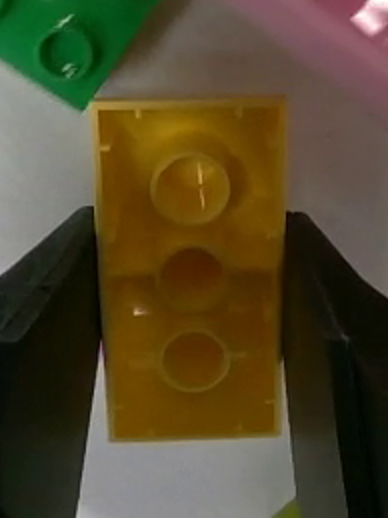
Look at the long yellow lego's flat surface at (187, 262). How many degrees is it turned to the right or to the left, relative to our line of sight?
0 degrees

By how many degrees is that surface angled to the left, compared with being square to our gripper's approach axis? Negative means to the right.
-4

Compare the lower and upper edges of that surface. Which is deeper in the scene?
the lower edge

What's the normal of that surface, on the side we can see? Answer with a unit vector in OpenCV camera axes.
(0.01, 0.34, -0.94)

